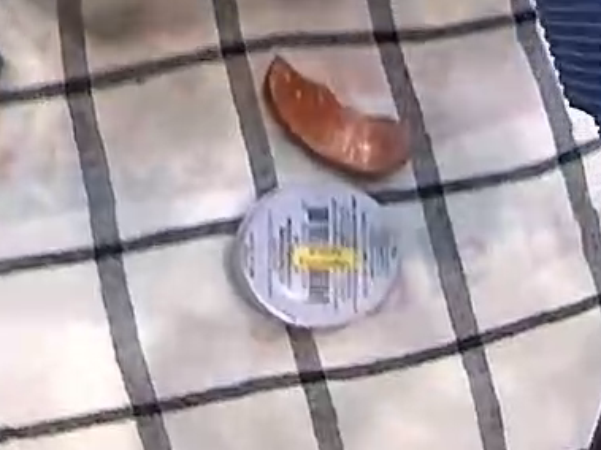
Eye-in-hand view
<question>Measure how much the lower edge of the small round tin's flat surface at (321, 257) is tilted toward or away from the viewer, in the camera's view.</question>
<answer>2 deg away from the viewer</answer>
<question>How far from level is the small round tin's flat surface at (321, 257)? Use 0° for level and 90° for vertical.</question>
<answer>1 deg</answer>
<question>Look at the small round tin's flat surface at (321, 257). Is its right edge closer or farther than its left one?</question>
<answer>Farther</answer>
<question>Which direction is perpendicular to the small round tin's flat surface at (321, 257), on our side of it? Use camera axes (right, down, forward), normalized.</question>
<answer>[0.20, -0.01, -0.98]</answer>
